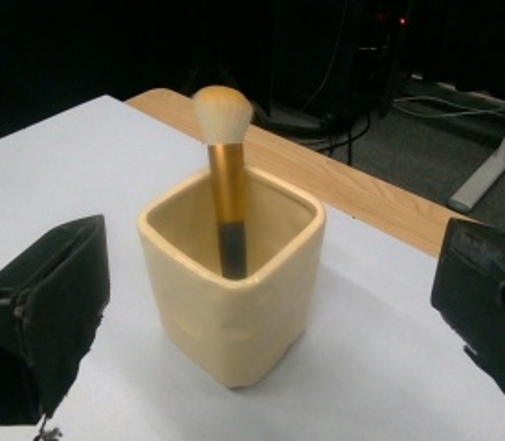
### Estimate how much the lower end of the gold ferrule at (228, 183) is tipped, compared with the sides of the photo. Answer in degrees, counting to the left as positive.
-4

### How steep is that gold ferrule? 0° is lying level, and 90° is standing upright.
57°

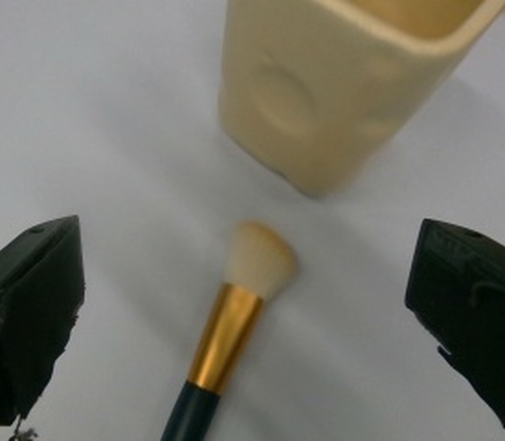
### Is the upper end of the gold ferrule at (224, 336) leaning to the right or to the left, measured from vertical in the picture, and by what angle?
To the right by 22°

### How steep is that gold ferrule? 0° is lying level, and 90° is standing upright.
3°

